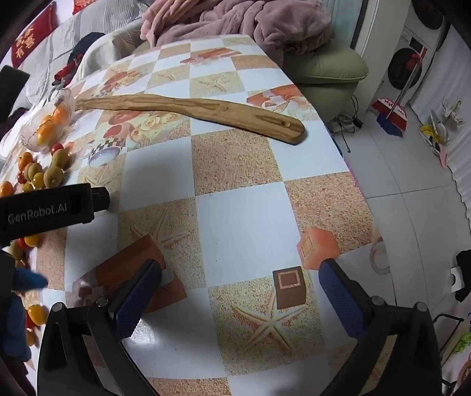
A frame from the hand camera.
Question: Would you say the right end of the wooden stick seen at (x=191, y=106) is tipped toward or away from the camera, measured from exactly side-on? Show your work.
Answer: Ends: right (x=304, y=134); left (x=75, y=105)
Axis, left to right (right, down, forward): [0.93, 0.32, -0.19]
Result: Toward

